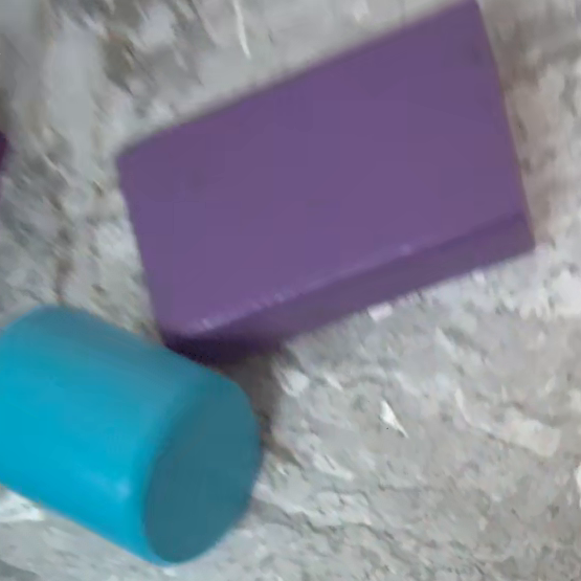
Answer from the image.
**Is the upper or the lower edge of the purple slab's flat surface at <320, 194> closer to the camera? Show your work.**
Normal (right, down, forward): [-0.45, -0.25, -0.86]
Result: Lower

